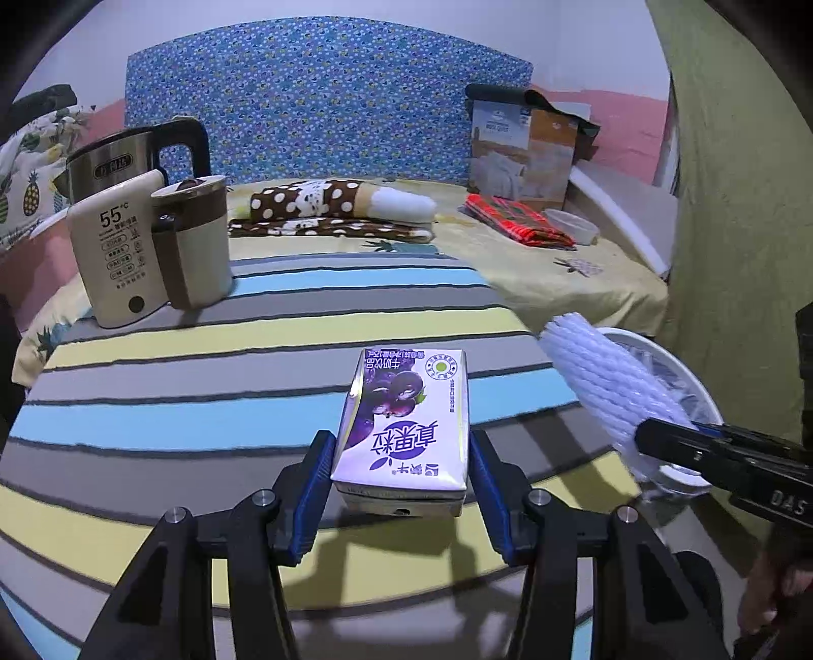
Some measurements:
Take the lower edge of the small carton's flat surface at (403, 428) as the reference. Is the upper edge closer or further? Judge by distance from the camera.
further
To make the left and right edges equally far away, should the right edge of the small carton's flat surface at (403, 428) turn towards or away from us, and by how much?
turn it 4° away from us
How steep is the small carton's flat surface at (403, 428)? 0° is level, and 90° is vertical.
10°
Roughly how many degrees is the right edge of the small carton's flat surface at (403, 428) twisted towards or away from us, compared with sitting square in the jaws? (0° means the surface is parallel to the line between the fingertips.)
4° towards
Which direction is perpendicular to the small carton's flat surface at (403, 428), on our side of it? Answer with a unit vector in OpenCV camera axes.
[-0.05, -0.78, -0.63]
